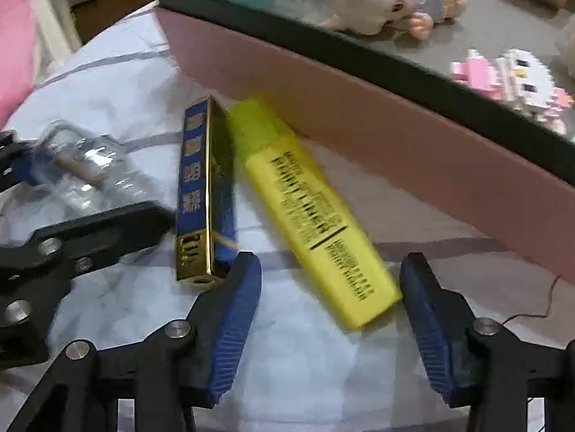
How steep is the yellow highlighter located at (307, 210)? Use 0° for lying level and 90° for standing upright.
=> 3 degrees.
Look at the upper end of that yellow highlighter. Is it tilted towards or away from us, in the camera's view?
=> Away from us.
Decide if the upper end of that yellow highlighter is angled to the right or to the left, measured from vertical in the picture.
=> To the left.
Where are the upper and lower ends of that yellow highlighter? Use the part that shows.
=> (238, 103) and (379, 315)
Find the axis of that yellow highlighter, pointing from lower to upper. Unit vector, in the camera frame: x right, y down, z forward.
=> (-0.50, -0.79, 0.37)
